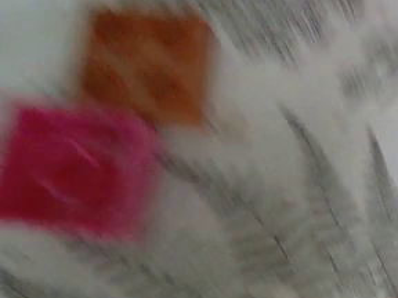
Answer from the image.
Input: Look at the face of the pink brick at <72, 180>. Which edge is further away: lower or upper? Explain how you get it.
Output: Normal (right, down, forward): x=-0.24, y=-0.24, z=-0.94
Result: upper
